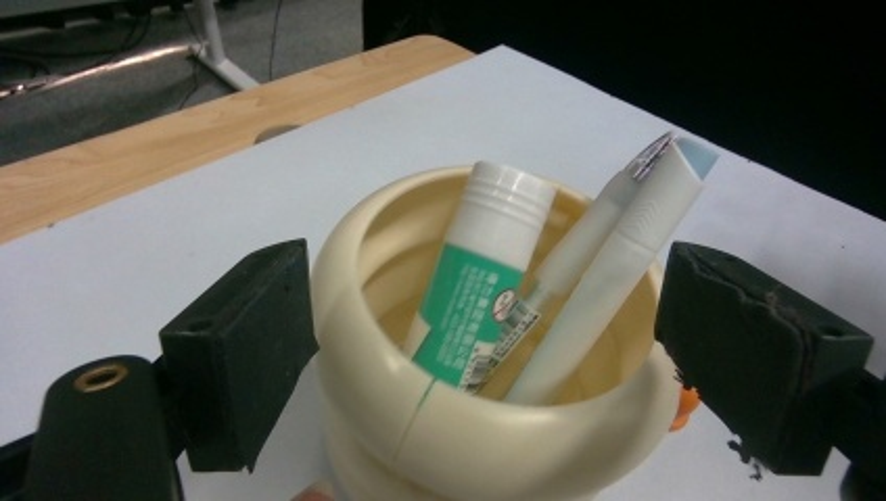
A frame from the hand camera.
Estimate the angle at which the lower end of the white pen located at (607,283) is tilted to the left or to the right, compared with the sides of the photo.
To the left by 35°

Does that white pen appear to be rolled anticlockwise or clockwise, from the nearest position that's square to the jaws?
Clockwise

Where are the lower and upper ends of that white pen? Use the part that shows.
(520,409) and (701,145)

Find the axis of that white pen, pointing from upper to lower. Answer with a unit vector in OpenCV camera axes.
[-0.51, 0.84, 0.17]

